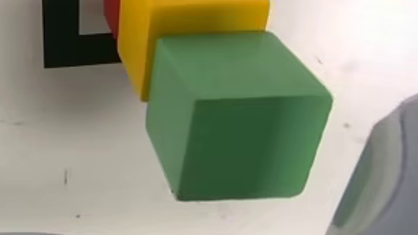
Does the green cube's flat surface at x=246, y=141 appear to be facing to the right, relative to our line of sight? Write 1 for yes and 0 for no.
1
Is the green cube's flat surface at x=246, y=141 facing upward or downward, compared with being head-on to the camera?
Down
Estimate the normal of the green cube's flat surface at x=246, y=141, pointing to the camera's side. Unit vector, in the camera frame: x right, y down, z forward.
[0.28, 0.57, -0.77]
